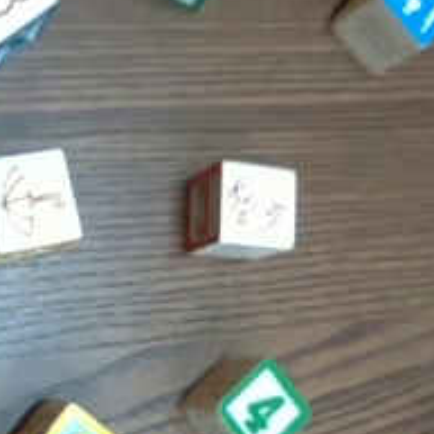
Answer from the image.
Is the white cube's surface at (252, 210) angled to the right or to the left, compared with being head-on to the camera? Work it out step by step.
Normal (right, down, forward): [0.44, -0.14, -0.89]
Result: To the right.
